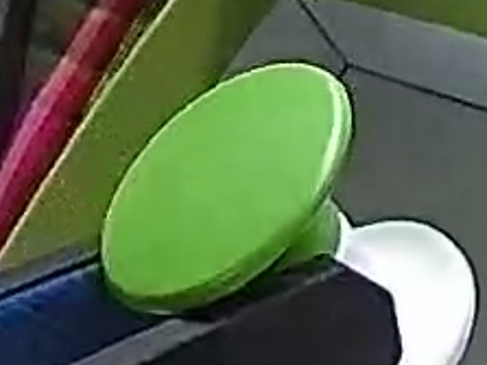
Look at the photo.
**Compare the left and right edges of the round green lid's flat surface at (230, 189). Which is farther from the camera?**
left

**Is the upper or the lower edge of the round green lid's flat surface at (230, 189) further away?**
upper

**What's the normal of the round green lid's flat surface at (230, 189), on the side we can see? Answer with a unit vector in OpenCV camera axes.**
x=-0.56, y=-0.50, z=-0.66

